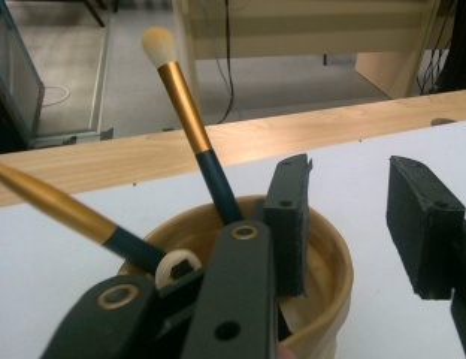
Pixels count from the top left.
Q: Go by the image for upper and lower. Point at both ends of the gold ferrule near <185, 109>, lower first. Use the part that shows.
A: <204, 151> and <165, 63>
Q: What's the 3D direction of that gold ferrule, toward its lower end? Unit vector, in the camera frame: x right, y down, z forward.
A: [0.39, 0.92, 0.05]
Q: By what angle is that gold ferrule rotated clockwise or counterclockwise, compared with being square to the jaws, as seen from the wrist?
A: Counterclockwise by 22°.
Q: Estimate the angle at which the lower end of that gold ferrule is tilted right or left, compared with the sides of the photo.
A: Right by 24°.
